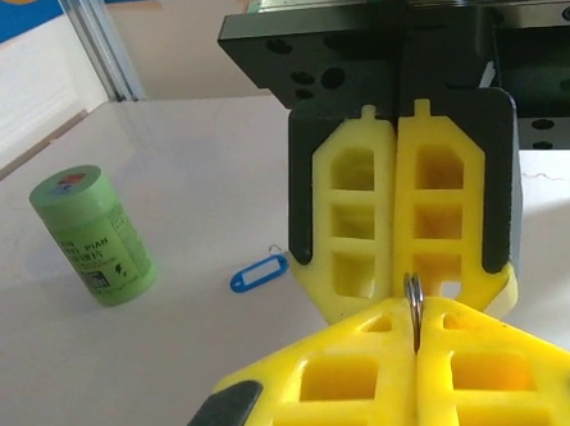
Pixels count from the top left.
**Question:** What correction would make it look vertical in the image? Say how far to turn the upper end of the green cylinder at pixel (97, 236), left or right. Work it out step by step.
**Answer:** Ends: upper (58, 173); lower (135, 297)
Result: turn it right by 32 deg

